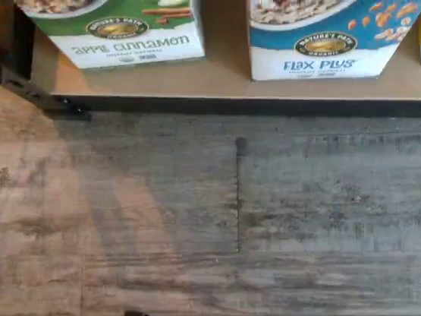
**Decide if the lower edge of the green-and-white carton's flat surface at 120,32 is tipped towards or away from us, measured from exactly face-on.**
Away from us.

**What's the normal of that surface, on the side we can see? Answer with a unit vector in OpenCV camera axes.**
x=0.09, y=0.98, z=-0.20

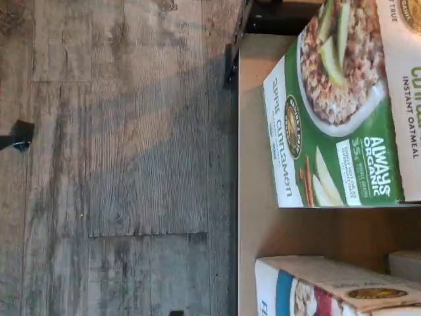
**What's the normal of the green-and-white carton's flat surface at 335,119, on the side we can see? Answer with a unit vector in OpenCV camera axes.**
x=-0.99, y=0.09, z=-0.14

